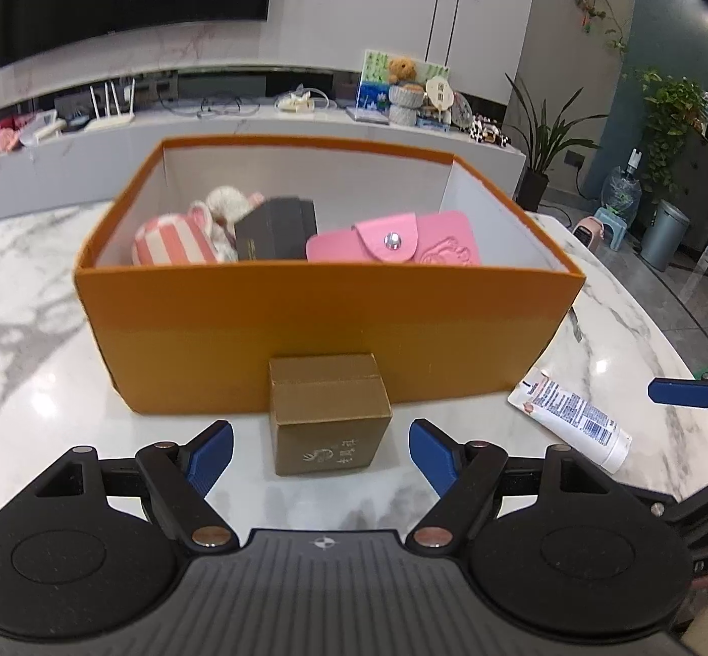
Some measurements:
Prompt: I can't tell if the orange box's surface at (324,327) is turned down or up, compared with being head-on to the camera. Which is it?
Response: Down

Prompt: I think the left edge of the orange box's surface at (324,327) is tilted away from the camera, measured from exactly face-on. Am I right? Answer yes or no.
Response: No

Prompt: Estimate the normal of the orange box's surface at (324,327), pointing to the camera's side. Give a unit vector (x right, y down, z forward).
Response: x=0.21, y=0.69, z=-0.69

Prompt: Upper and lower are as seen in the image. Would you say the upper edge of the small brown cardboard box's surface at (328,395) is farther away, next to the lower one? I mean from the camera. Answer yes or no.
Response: Yes

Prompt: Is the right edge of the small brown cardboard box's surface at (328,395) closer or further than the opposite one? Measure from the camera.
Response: Further

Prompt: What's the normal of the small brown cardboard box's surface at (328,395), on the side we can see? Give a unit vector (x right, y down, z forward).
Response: x=0.17, y=-0.72, z=-0.68

